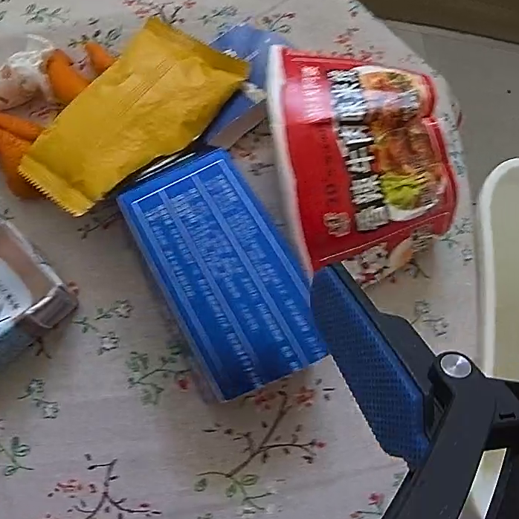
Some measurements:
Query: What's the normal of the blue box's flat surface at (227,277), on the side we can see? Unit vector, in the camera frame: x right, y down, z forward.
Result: x=0.07, y=-0.30, z=-0.95
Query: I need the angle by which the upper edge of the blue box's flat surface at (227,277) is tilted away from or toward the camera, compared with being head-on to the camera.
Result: 15° away
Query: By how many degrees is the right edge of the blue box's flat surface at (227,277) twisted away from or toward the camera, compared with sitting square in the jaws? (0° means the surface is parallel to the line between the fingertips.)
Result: 11° toward
